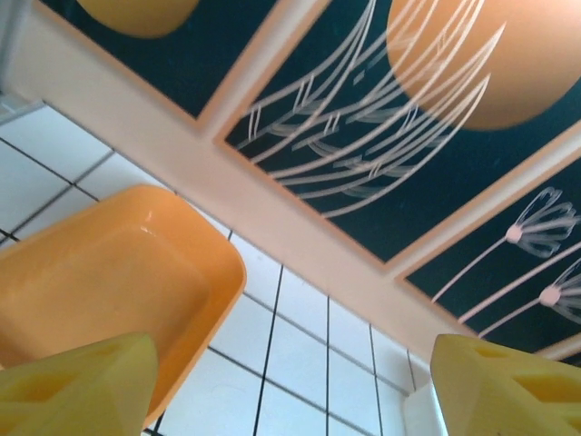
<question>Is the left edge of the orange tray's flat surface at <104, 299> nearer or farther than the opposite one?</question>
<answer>Nearer</answer>
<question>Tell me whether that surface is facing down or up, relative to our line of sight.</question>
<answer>Up</answer>
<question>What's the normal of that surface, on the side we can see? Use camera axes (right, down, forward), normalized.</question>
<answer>[0.62, -0.61, -0.50]</answer>
